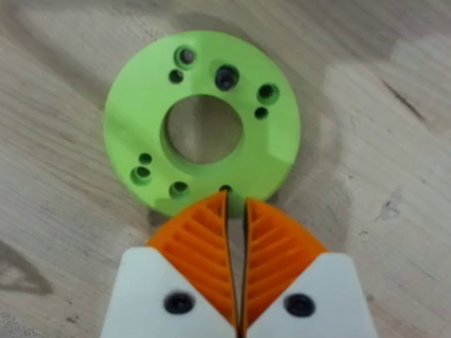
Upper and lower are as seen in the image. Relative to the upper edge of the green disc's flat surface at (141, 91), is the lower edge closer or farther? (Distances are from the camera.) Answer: Farther
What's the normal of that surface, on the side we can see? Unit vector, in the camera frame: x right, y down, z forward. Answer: (0.02, 0.32, -0.95)
